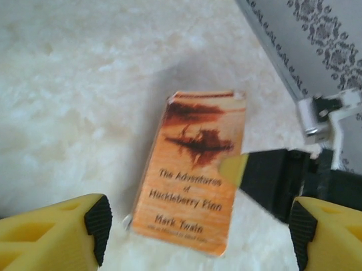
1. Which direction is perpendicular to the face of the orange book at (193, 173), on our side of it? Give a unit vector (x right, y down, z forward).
x=-0.25, y=-0.32, z=-0.91
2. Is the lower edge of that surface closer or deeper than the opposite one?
closer
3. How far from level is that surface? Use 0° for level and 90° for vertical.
37 degrees
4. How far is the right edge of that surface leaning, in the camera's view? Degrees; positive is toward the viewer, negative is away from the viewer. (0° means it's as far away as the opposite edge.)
12
